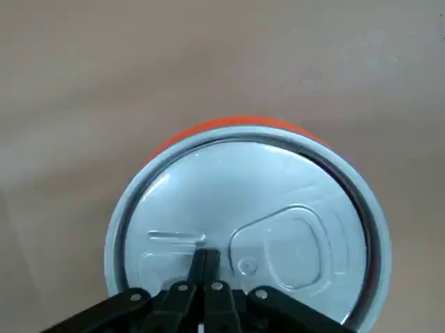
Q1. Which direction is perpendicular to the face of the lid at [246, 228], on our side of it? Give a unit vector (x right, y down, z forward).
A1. x=-0.02, y=0.12, z=-0.99

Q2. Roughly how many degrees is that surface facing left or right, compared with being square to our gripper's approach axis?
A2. left by 1°

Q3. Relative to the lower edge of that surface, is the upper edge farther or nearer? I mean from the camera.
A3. nearer

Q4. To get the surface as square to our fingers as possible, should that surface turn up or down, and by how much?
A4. 0°

